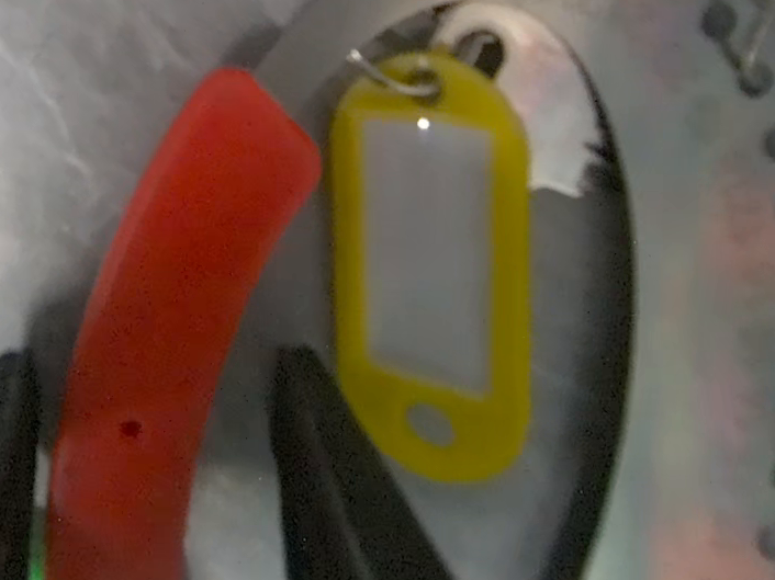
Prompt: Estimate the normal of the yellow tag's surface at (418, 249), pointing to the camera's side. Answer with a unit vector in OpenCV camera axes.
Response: (0.17, 0.51, -0.85)

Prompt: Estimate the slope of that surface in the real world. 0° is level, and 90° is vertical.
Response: 5 degrees.

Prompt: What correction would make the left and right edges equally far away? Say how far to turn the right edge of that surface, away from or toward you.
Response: Turn it 14 degrees toward me.

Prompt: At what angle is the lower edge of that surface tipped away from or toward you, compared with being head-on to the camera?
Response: 28 degrees away from me.

